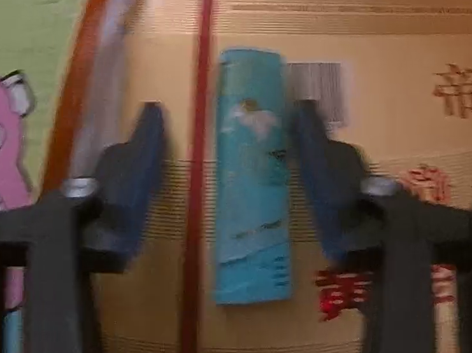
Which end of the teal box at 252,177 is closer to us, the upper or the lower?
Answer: The lower end
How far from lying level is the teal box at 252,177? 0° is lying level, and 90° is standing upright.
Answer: 6 deg
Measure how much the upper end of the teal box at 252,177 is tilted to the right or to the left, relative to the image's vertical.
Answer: 1 deg to the right
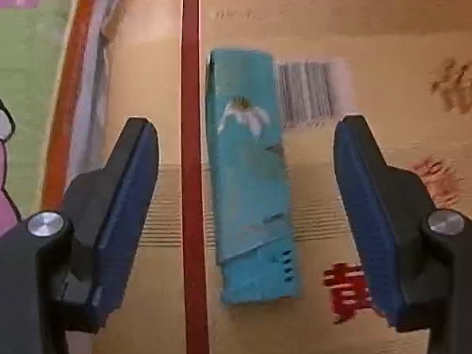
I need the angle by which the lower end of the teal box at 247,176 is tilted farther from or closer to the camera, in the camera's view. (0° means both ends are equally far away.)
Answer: 21 deg closer to the camera
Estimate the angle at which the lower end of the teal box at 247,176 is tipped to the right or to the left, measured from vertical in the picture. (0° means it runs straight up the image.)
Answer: 7 deg to the right
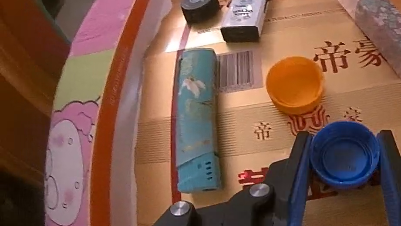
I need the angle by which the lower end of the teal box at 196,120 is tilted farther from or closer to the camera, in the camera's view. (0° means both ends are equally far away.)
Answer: 23 deg closer to the camera
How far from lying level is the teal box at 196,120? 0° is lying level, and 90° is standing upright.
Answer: 3 deg
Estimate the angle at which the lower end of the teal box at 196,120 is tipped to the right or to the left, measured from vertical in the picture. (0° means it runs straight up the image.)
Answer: 0 deg
